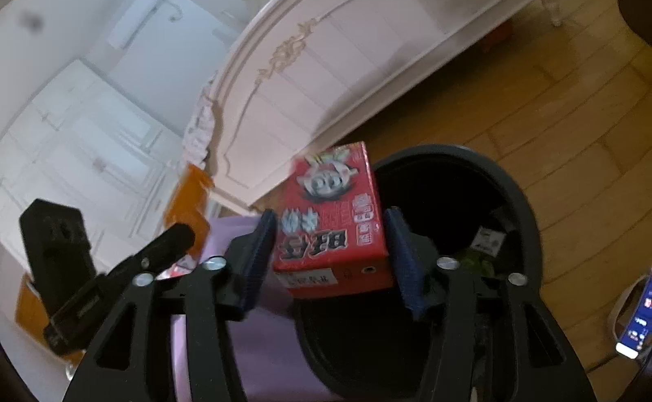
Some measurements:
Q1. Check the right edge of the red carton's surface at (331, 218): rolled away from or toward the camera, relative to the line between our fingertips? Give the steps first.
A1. Normal (right, down, forward): (-0.19, -0.67, -0.71)
Line between the fingertips: (1.00, 0.00, 0.00)
Result: toward

